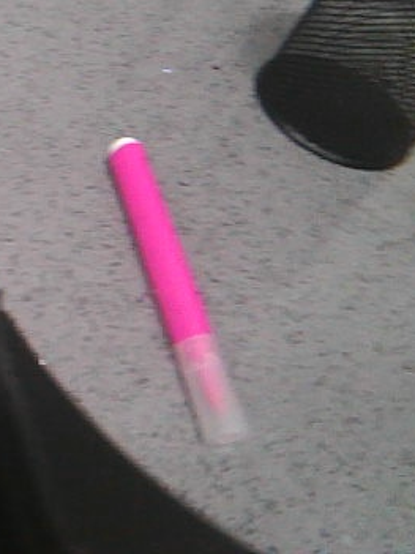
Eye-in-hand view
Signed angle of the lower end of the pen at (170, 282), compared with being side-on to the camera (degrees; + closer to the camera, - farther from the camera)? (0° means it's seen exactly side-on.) 27
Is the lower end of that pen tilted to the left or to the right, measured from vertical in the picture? right
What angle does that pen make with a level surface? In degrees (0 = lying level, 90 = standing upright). 2°
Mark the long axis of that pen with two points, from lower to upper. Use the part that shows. (226, 442) and (121, 138)
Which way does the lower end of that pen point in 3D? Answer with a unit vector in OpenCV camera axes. x=0.29, y=0.86, z=-0.43
